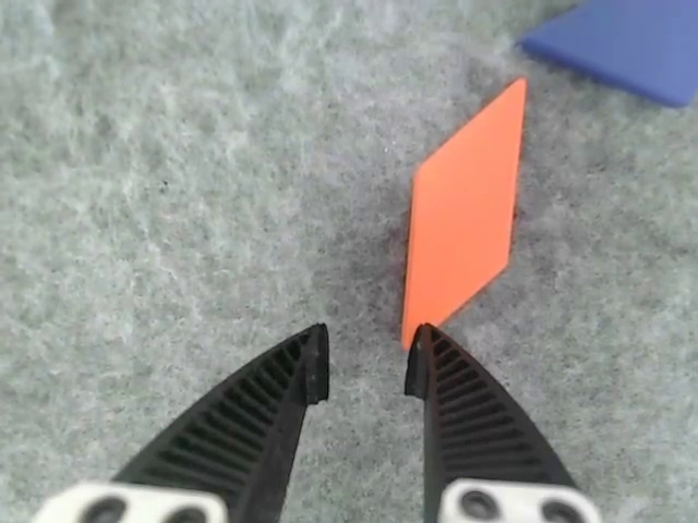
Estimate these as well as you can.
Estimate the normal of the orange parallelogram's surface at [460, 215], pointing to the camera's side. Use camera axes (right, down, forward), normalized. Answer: (0.03, 0.15, -0.99)
